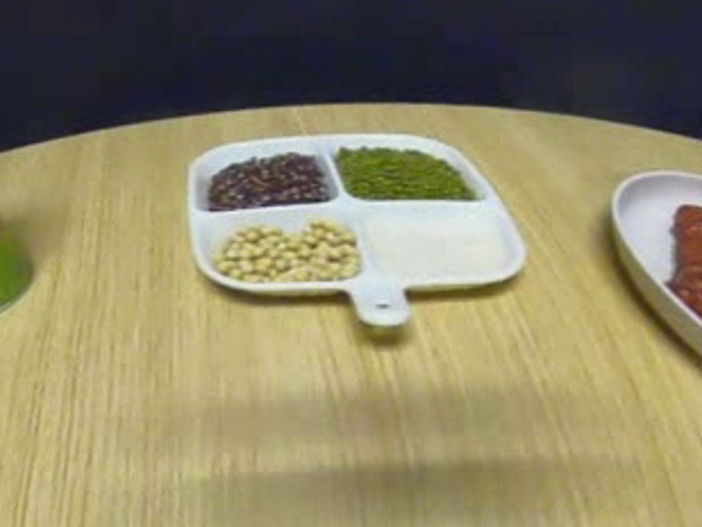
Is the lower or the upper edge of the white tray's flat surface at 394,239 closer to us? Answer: Lower.
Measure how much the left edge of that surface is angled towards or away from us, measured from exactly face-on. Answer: 2 degrees away.
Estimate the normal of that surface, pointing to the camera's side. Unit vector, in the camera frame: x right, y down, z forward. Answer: (-0.06, -0.77, -0.63)
